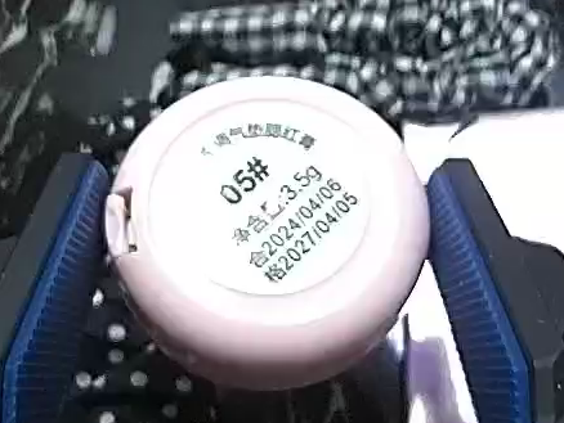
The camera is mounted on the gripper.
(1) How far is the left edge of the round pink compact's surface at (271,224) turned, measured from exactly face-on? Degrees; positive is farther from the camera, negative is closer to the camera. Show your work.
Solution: Normal (right, down, forward): x=0.02, y=-0.38, z=-0.93
Result: -1
